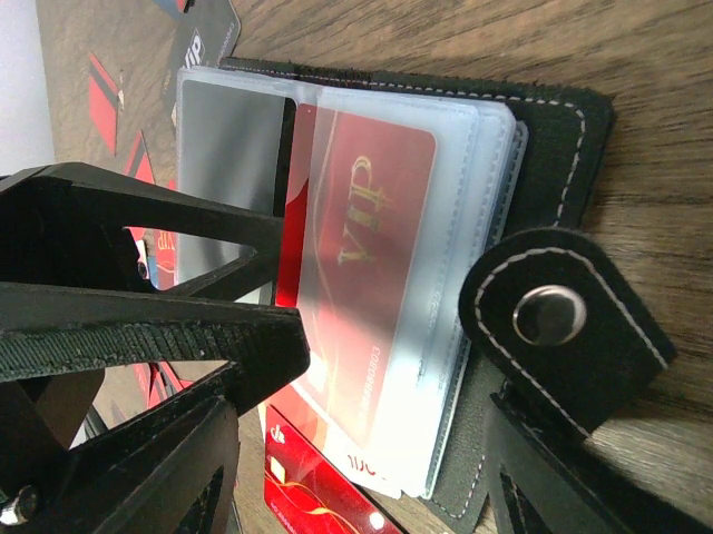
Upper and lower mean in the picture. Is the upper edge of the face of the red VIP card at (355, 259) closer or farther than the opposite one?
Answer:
Closer.
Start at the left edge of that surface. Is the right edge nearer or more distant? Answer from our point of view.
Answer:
Nearer.
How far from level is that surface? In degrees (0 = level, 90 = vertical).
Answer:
1 deg.
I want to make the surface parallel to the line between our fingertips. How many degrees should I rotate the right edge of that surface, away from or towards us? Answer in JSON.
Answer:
{"turn": "away", "degrees": 49}
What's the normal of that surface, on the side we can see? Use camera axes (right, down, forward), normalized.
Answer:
x=-0.76, y=0.12, z=-0.64
